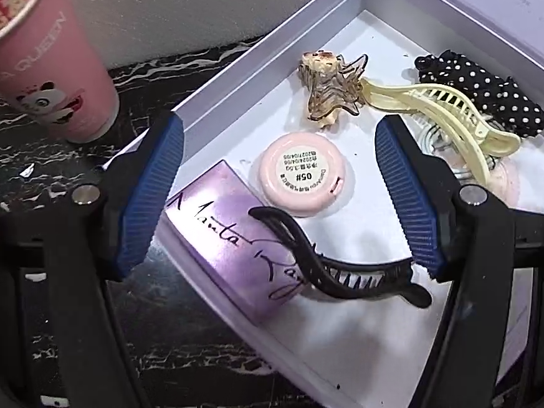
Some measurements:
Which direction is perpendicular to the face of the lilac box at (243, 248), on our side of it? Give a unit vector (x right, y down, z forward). x=-0.05, y=-0.20, z=-0.98
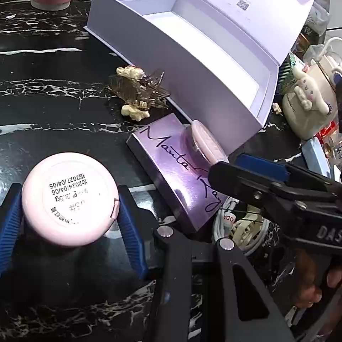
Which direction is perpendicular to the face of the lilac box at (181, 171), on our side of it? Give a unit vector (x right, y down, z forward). x=0.49, y=-0.37, z=-0.79
